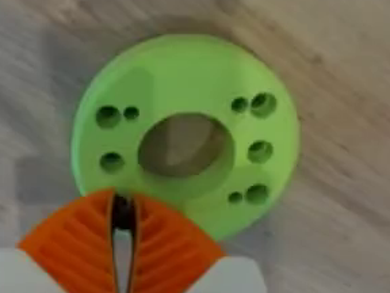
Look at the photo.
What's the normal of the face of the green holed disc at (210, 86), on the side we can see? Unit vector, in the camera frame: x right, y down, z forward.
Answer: [0.16, 0.41, -0.90]
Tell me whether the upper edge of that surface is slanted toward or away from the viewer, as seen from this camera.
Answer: Toward the viewer
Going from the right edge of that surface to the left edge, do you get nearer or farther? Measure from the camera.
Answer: Nearer
